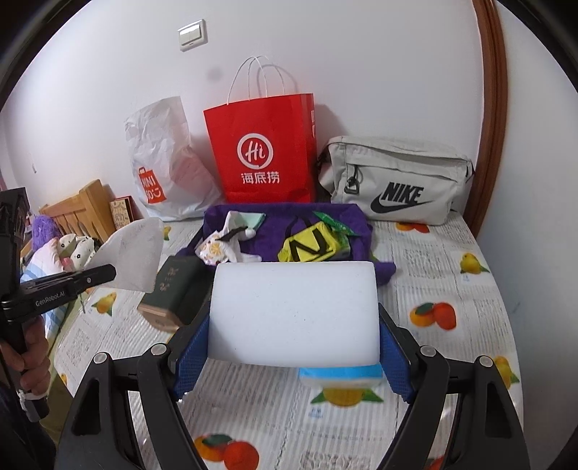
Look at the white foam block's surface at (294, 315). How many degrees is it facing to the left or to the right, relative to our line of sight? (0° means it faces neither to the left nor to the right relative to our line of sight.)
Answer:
8 deg left
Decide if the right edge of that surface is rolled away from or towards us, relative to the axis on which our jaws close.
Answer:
Towards
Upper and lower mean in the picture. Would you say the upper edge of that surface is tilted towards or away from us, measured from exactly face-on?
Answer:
Away
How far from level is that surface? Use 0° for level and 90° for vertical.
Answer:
23 deg
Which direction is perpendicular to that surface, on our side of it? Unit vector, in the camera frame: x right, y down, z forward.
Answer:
[-0.16, -0.49, -0.86]
